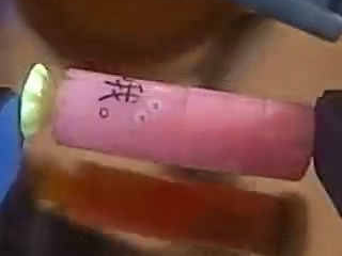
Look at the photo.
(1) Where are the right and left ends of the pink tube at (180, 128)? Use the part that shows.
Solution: (312, 148) and (50, 104)
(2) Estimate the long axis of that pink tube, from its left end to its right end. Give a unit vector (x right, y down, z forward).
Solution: (0.98, 0.17, -0.05)
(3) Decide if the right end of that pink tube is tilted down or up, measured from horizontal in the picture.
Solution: Down
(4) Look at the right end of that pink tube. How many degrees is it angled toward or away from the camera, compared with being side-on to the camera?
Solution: Toward the camera by 2°
